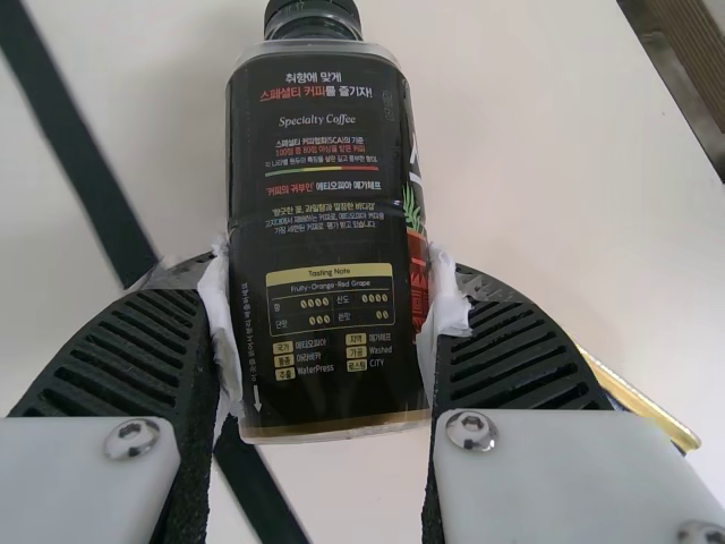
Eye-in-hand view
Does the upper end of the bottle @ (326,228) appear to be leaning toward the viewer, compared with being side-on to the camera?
No.
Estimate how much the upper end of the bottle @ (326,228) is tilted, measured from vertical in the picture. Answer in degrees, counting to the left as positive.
1
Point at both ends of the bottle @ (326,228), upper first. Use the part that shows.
(321,0) and (332,438)
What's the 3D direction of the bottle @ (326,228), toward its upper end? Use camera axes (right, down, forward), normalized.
[-0.04, -0.99, 0.16]
